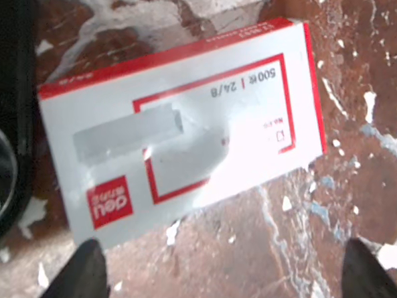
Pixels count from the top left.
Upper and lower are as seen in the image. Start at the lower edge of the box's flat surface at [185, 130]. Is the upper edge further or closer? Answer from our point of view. Closer
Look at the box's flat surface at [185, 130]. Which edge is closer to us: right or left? Left
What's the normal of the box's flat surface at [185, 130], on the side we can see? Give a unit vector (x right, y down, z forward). [0.32, 0.36, -0.88]
